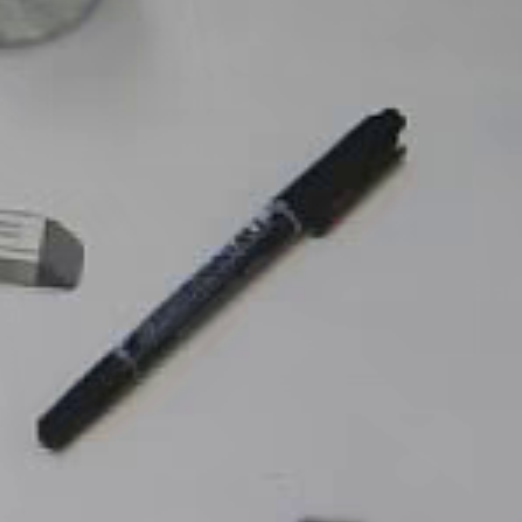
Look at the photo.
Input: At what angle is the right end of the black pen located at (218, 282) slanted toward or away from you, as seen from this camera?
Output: 33 degrees away
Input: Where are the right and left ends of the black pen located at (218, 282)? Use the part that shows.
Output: (406, 119) and (39, 438)
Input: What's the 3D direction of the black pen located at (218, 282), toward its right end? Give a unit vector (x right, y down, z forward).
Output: x=0.61, y=-0.56, z=0.56
